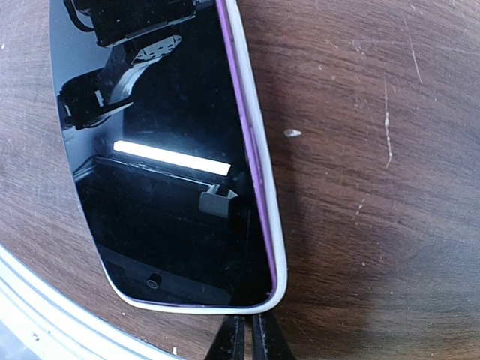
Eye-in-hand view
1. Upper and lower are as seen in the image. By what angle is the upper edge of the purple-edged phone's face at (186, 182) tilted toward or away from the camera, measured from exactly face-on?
toward the camera by 8°
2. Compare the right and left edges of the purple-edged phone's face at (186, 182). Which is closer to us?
the right edge
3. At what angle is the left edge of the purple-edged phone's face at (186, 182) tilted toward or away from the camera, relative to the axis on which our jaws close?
away from the camera by 10°
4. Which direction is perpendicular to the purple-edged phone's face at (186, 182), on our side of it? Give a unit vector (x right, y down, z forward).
x=-0.19, y=0.12, z=-0.97
